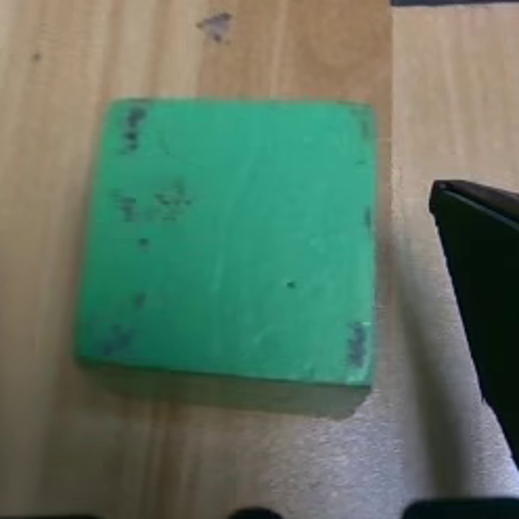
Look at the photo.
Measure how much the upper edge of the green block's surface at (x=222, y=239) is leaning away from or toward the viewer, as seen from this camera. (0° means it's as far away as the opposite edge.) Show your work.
Normal (right, down, forward): x=0.00, y=-0.29, z=-0.96
Result: Away from the viewer by 18 deg.

